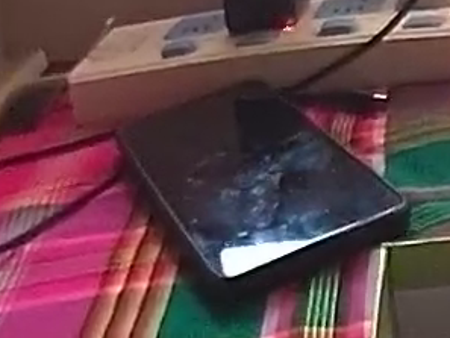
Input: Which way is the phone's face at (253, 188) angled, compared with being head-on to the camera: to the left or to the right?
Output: left
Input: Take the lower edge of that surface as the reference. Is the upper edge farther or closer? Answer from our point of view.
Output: farther
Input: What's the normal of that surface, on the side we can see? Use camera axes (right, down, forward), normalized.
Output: (-0.20, -0.88, -0.44)
